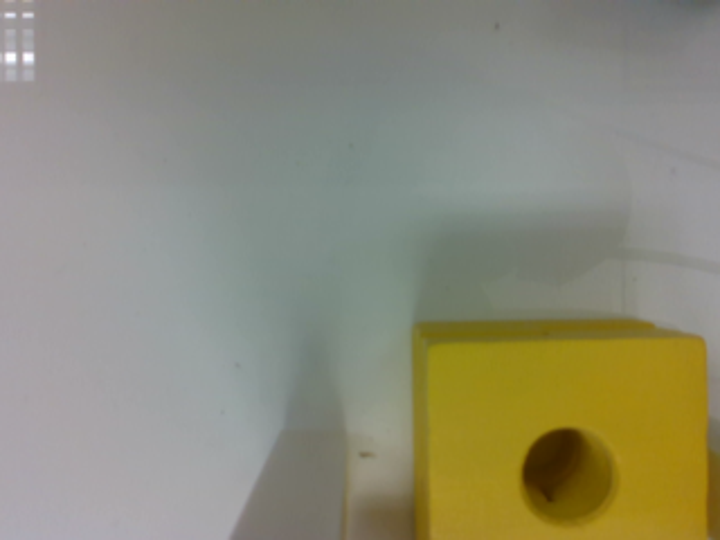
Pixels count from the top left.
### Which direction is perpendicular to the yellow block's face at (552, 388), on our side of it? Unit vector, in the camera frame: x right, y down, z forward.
(-0.02, 0.02, -1.00)

